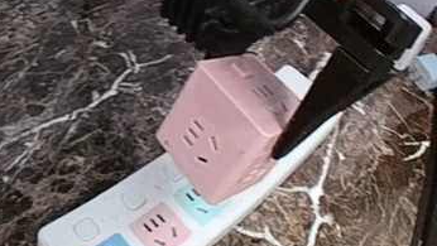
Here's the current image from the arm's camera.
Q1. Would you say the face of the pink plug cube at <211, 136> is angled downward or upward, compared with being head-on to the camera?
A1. Down.

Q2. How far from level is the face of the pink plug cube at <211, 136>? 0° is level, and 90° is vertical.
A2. 73 degrees.

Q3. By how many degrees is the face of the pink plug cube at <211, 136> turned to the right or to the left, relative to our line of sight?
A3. Left by 39 degrees.

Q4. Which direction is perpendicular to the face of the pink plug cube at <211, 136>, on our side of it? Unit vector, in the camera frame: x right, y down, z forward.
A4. (-0.60, 0.20, -0.77)

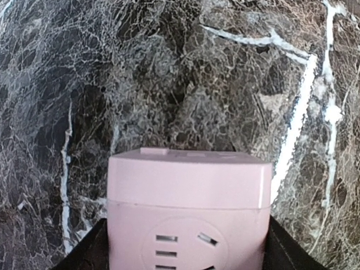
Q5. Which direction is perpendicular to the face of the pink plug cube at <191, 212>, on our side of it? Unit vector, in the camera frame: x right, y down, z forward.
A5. (-0.03, 0.01, -1.00)

